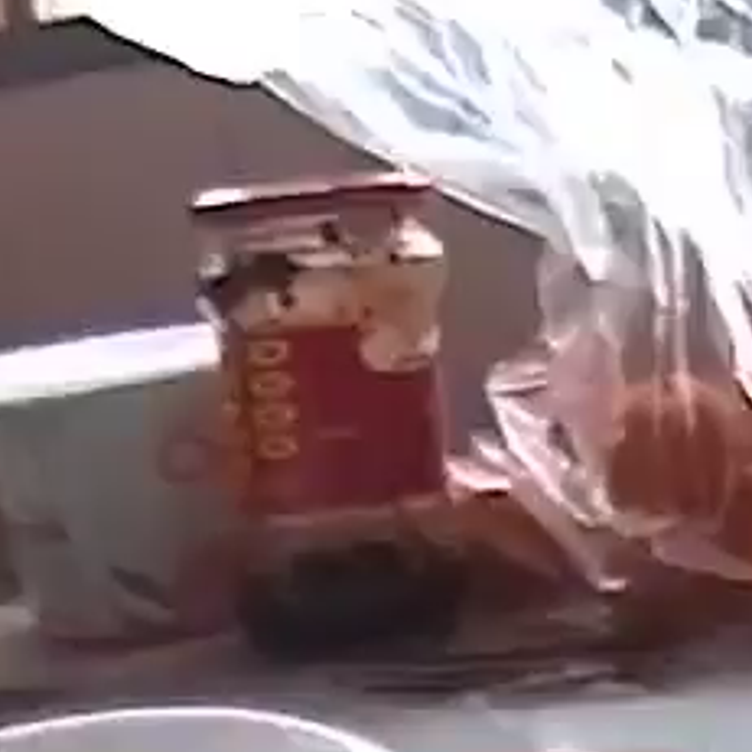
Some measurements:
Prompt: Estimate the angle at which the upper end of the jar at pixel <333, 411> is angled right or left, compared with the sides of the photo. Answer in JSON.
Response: {"direction": "left", "degrees": 4}

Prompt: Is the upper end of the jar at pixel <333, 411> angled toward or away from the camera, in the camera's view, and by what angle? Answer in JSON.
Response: {"direction": "toward", "degrees": 8}

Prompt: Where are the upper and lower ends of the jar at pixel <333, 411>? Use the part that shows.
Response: <319, 180> and <349, 645>

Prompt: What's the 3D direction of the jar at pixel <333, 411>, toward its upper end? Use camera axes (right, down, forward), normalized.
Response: x=-0.06, y=-0.99, z=-0.13

